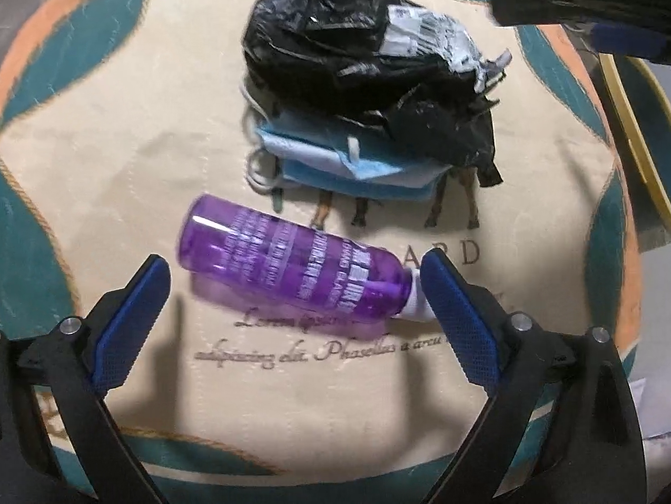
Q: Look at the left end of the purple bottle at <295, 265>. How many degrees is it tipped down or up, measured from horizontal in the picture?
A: up by 18 degrees
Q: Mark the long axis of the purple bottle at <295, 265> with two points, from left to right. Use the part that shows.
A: <183, 224> and <410, 298>
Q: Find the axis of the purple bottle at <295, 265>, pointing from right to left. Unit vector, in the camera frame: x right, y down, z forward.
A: [-0.94, -0.30, -0.16]
